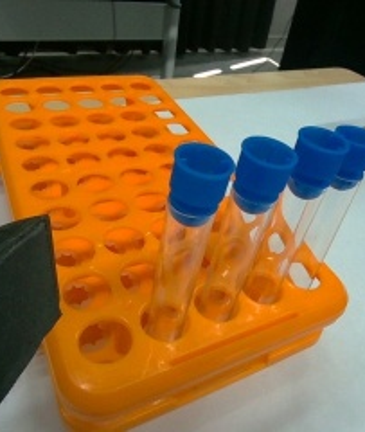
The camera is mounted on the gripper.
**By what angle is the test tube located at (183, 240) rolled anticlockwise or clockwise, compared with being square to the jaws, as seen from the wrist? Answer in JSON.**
{"direction": "clockwise", "degrees": 13}

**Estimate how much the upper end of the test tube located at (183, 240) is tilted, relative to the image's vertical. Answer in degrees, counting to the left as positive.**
-14

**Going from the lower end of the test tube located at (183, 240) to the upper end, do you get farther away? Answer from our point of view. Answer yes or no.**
no

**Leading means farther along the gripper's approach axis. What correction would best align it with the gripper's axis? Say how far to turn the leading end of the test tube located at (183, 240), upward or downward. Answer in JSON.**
{"turn": "up", "degrees": 66}

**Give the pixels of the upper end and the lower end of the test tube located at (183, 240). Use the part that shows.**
(207, 144) and (159, 340)

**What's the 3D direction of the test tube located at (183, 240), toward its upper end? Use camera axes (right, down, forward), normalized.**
[0.16, -0.73, -0.66]

